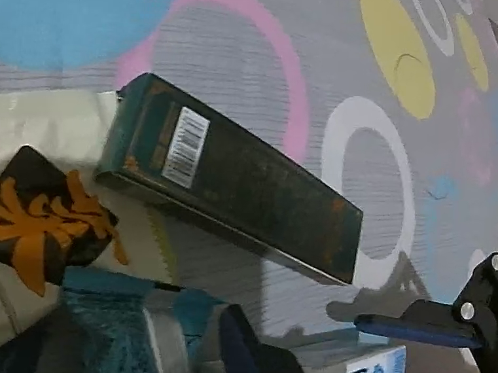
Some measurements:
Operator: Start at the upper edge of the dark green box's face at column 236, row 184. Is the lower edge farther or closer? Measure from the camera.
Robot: closer
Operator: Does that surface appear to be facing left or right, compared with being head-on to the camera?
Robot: right
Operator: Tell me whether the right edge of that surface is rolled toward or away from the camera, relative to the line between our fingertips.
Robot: away from the camera
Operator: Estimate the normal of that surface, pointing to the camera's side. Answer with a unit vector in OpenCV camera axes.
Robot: [0.65, -0.11, -0.75]
